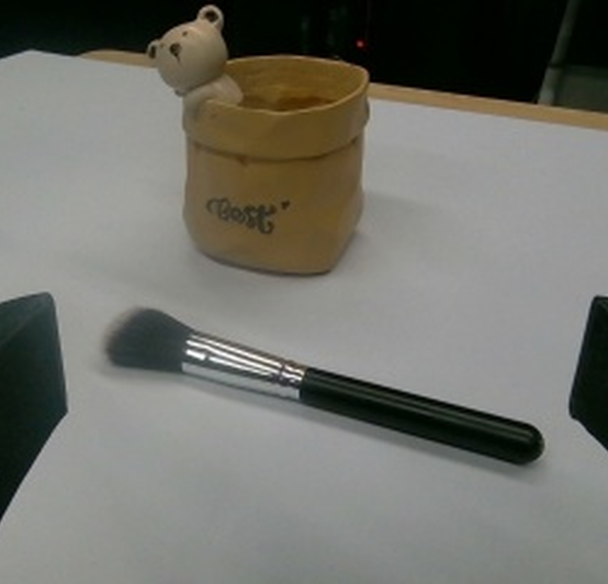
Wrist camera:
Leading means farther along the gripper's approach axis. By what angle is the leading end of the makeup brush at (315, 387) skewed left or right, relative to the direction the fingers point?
67 degrees left

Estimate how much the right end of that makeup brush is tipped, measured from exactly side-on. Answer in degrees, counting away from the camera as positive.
-15

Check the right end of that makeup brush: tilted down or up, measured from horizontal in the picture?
down

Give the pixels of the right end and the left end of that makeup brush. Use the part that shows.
(542, 452) and (110, 328)

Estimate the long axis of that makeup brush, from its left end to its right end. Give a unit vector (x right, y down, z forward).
[0.94, 0.21, -0.28]

